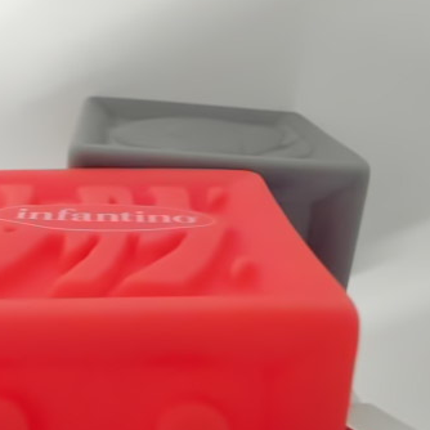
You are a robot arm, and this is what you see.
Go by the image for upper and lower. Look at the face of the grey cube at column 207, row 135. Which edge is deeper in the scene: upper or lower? Upper.
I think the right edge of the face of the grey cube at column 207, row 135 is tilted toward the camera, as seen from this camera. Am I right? No.
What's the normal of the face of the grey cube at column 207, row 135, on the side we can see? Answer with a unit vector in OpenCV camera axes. (0.09, -0.95, -0.30)
